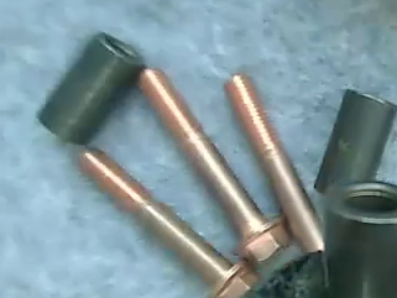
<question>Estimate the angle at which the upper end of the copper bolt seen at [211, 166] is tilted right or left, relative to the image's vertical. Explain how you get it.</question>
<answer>Ends: upper [144, 70]; lower [273, 255]
Result: left by 35°</answer>
